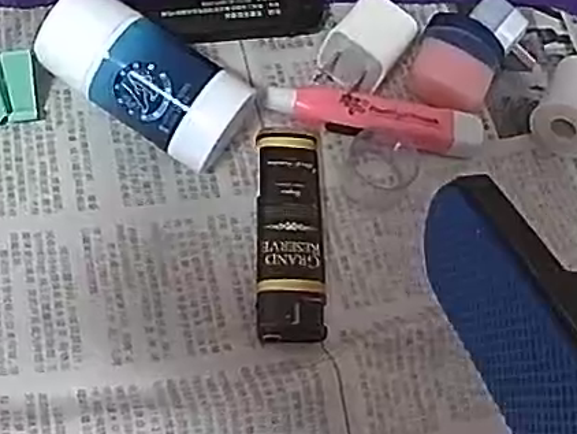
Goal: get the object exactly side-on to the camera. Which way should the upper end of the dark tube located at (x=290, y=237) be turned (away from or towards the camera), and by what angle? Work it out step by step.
Ends: upper (x=288, y=129); lower (x=290, y=345)
Axis, lower to upper (right, down, forward): [-0.03, -0.91, 0.41]
Result: turn it towards the camera by 23°
